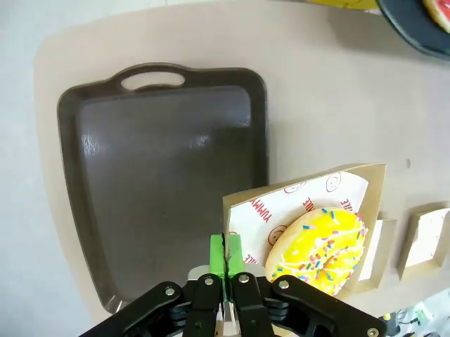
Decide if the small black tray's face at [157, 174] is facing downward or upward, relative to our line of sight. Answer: downward
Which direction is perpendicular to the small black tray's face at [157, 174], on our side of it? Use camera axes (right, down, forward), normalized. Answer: x=0.00, y=0.22, z=-0.98
